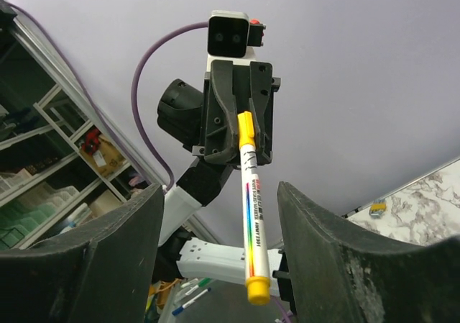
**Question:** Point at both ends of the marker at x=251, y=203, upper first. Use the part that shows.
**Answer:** x=244, y=111 and x=259, y=304

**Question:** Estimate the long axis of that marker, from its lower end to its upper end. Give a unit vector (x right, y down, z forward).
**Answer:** (0.00, -0.64, 0.77)

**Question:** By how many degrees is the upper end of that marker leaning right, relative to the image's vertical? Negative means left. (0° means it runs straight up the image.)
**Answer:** -4

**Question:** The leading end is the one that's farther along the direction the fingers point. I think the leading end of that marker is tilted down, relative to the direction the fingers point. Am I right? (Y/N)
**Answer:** Y

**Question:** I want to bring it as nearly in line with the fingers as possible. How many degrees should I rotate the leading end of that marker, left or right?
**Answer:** 0 degrees

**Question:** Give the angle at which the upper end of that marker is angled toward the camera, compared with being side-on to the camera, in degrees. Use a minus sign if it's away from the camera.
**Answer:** -47

